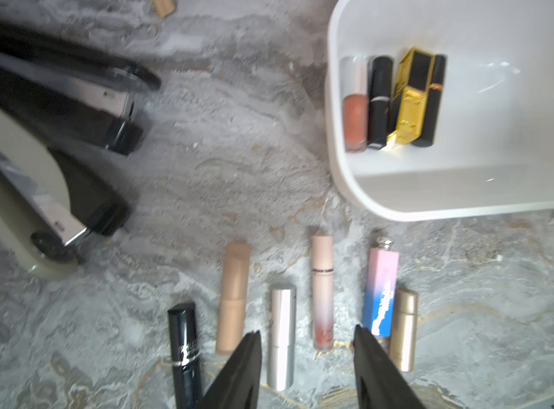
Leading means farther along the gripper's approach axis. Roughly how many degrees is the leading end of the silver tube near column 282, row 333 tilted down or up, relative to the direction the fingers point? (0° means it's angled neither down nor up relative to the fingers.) 60 deg up
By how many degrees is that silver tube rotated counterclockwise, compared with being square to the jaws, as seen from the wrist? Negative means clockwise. -2
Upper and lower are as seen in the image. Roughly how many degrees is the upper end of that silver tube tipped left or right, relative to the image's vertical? 2 deg right
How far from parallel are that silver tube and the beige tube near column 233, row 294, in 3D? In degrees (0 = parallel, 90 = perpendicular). 4 deg
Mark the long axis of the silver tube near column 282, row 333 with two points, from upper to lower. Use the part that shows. column 283, row 284 and column 280, row 390
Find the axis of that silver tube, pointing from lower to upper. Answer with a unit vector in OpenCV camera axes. x=0.03, y=-1.00, z=0.07
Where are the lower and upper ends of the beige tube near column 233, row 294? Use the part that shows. column 227, row 355 and column 238, row 242
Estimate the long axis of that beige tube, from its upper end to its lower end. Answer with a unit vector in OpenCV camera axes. x=-0.09, y=0.99, z=-0.11
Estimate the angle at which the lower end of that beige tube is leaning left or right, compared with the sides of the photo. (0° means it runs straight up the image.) 6 deg left
